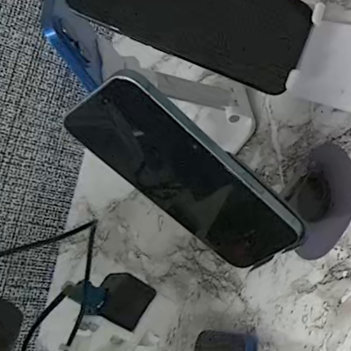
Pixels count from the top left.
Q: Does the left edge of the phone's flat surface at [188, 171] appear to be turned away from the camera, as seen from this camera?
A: Yep.
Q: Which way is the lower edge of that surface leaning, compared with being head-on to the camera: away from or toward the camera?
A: Away.
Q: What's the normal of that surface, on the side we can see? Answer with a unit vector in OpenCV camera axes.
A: (-0.44, 0.65, -0.62)
